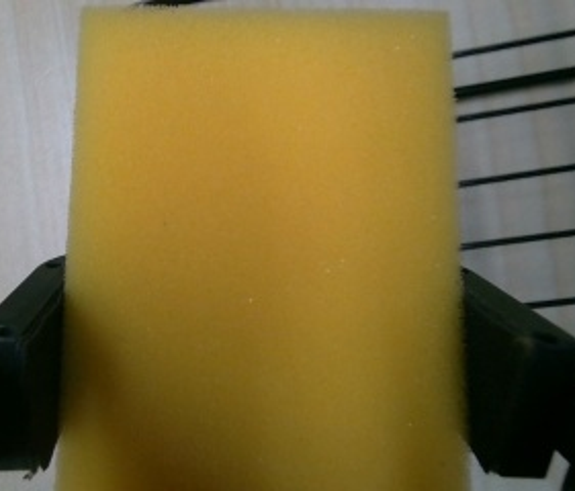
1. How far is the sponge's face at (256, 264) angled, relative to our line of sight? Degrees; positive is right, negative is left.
5
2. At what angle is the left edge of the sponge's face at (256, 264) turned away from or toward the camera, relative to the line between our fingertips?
2 deg away.
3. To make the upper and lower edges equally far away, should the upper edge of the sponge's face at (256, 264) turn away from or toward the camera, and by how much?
0 deg.
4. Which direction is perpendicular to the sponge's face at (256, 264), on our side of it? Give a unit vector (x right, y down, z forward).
(0.16, -0.04, -0.99)
